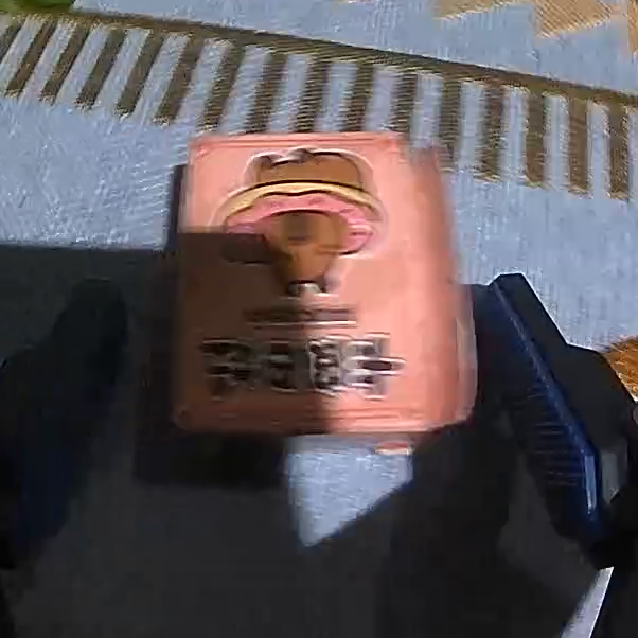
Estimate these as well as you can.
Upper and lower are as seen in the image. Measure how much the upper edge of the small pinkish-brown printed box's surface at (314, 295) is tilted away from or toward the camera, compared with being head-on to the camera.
Away by 17°.
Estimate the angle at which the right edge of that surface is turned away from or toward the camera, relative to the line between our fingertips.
Toward by 1°.
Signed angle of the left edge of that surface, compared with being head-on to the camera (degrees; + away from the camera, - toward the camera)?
-1
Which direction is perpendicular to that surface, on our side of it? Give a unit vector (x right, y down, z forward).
[0.02, -0.25, -0.97]
